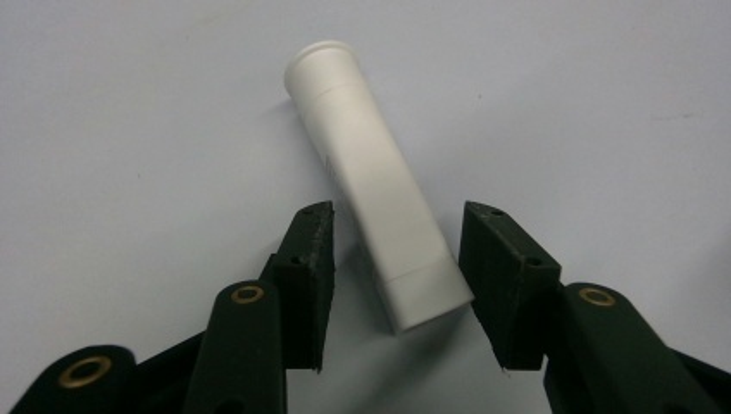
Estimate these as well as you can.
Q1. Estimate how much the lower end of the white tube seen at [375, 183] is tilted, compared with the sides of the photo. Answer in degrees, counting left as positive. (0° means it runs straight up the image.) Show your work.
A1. Ends: lower [438, 316]; upper [309, 46]
Result: -26

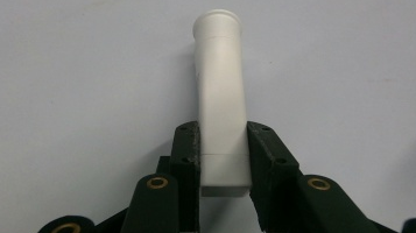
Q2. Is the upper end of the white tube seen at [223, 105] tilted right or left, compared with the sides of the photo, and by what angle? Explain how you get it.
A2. Ends: upper [221, 9]; lower [225, 196]
Result: 1° left

